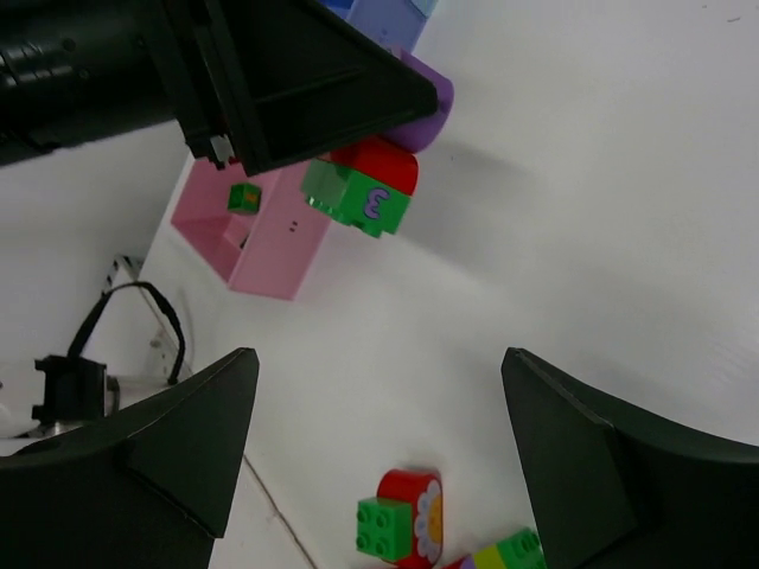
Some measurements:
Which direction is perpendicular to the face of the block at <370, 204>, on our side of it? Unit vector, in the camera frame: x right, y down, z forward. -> [0.38, 0.37, -0.85]
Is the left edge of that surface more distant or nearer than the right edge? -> Nearer.
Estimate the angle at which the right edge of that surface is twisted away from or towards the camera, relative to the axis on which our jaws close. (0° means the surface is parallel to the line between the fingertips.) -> Away from the camera by 23 deg.
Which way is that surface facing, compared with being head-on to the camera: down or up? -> Down.
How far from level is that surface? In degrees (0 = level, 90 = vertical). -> 71 deg.
